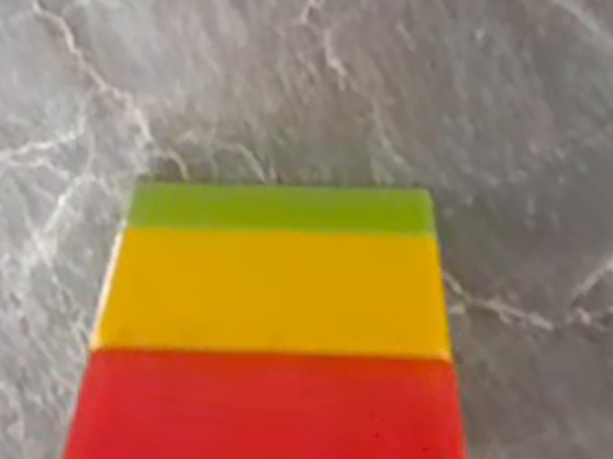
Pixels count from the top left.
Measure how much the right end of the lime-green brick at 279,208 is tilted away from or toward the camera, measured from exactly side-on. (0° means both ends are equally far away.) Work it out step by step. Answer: Ends: right 432,213; left 129,204
Axis, left to right (right, down, forward): [1.00, 0.02, 0.03]
Result: Away by 1 degree
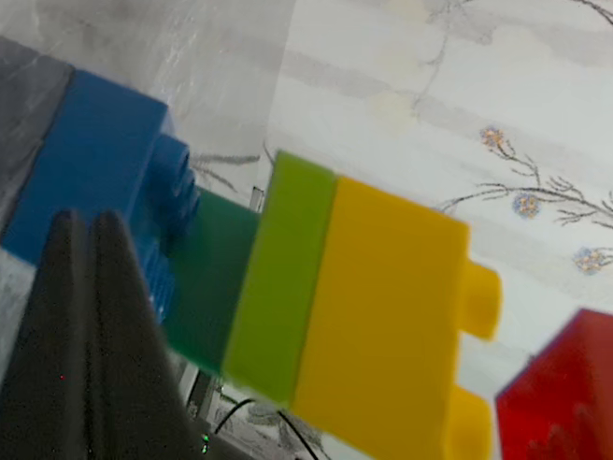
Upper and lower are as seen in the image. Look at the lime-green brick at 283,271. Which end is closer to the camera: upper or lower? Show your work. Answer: Ends: upper 310,162; lower 254,392
Axis, lower to upper (right, down, forward): [0.31, -0.93, 0.20]
Result: Lower
